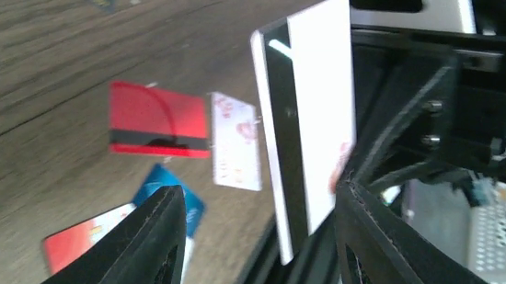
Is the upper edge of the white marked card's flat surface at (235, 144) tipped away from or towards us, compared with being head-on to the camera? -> away from us
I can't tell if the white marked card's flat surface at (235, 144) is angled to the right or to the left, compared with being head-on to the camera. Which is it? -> to the right
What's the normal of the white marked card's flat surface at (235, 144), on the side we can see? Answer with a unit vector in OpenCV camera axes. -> (0.71, -0.30, -0.64)
